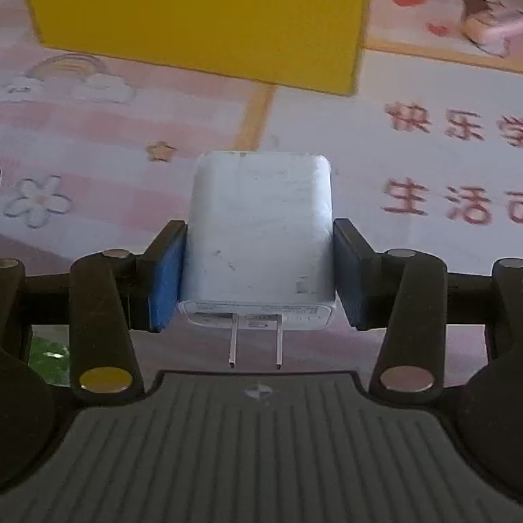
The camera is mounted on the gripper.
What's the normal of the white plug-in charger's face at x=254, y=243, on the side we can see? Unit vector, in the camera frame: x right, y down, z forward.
(0.01, -0.35, -0.94)

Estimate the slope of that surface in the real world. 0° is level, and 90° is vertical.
8 degrees

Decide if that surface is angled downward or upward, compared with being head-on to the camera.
up

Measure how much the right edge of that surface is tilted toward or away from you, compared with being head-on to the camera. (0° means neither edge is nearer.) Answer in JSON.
{"direction": "none", "degrees": 0}

